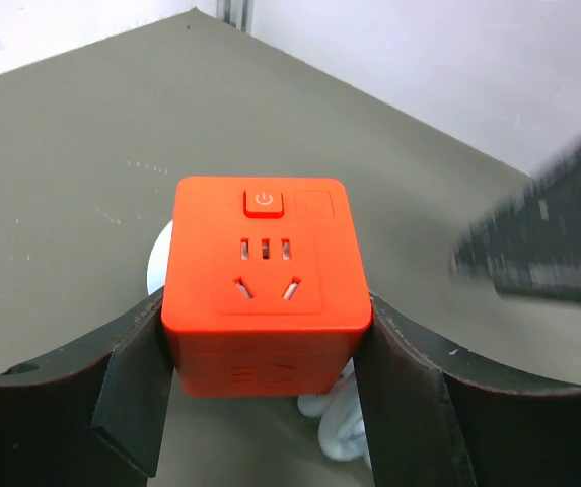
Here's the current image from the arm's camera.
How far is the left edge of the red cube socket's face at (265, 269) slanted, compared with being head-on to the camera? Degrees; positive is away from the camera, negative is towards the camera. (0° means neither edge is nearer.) -5
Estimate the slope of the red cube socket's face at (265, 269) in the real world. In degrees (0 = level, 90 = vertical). 5°
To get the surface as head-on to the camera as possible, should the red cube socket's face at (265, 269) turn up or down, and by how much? turn it down by 31°
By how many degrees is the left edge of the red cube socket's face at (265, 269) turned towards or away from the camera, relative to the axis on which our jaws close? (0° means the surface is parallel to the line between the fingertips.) towards by 5°
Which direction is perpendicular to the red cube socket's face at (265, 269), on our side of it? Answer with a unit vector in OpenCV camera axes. x=0.12, y=-0.56, z=-0.82
